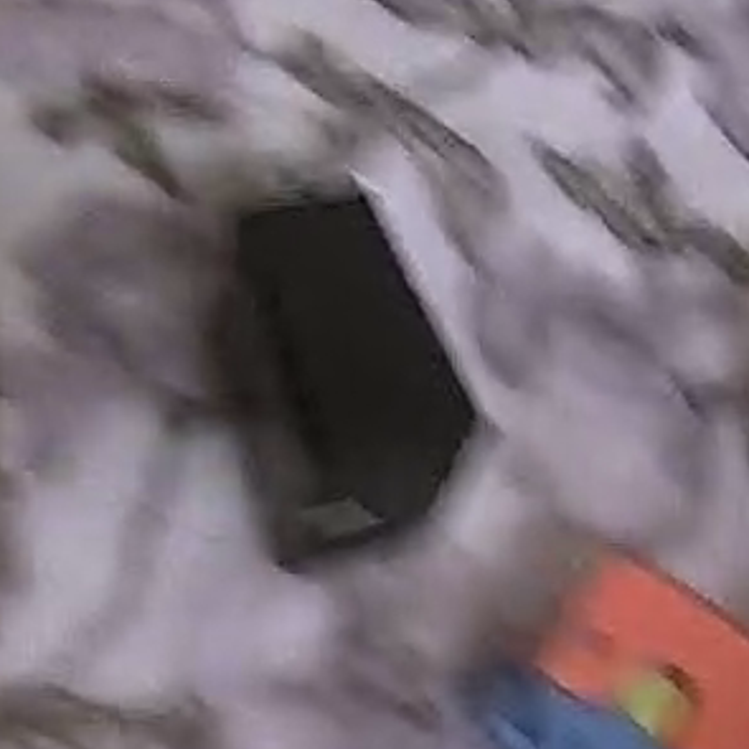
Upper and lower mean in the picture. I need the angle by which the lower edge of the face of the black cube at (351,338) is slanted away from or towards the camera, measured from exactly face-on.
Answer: Towards the camera by 35°
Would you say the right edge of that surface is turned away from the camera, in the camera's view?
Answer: Yes
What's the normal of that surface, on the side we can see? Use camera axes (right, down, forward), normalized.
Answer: x=0.20, y=-0.55, z=-0.81
